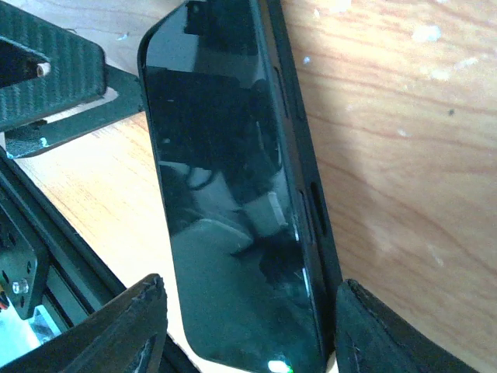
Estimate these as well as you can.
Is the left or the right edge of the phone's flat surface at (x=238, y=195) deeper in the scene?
left
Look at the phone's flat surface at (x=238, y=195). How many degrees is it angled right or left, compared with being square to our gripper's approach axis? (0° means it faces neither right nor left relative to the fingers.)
left by 38 degrees
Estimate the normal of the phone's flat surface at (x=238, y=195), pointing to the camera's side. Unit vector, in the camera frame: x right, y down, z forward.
[-0.59, 0.07, -0.80]
